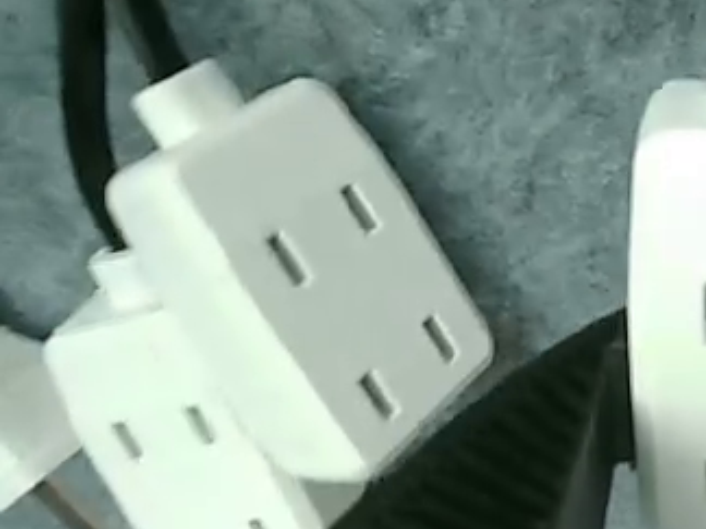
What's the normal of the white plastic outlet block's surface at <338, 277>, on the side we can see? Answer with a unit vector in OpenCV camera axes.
(0.45, -0.10, -0.89)
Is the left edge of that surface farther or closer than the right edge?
closer
